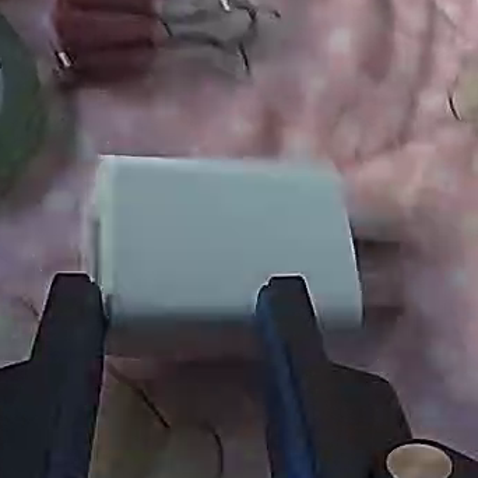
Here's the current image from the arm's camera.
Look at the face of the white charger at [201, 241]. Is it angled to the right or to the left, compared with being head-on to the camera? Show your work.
Normal (right, down, forward): (0.17, -0.55, -0.82)
Result: To the right.
